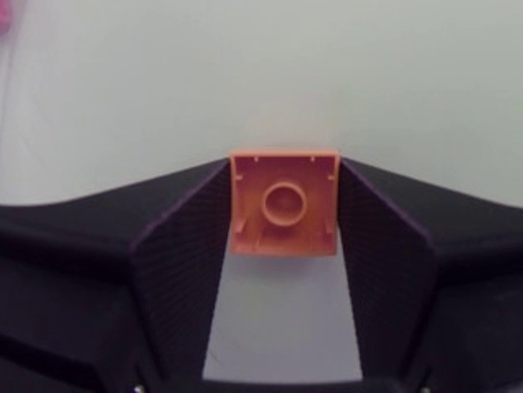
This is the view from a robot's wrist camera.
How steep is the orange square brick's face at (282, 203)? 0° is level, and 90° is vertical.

6 deg

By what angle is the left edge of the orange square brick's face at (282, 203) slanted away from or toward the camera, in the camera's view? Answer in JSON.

{"direction": "away", "degrees": 5}

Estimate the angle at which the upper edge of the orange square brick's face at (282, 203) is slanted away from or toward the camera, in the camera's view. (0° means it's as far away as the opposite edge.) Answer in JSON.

{"direction": "toward", "degrees": 20}

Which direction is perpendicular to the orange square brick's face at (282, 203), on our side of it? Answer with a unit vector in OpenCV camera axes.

x=-0.13, y=0.32, z=-0.94

